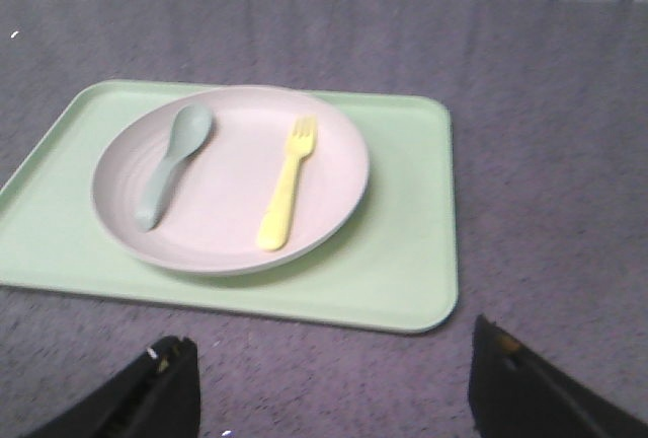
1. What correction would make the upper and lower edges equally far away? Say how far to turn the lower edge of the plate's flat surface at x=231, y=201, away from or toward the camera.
turn it 44° away from the camera
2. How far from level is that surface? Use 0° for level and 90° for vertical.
1°
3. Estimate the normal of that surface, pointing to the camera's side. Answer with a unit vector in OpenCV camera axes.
[-0.05, -0.66, -0.75]
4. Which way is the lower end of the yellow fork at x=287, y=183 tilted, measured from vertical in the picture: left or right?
left
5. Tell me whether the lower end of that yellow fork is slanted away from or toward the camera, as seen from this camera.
toward the camera
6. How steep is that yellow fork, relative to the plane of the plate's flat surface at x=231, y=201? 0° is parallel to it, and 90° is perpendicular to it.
1°
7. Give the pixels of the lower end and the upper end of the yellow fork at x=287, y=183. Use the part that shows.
x=268, y=251 and x=307, y=114
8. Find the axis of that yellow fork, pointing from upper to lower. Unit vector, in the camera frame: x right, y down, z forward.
[-0.15, 0.73, -0.67]
